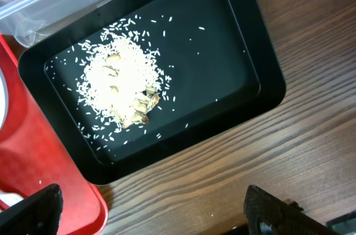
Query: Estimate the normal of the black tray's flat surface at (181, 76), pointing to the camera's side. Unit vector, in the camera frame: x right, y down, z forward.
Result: (0.11, 0.24, -0.97)
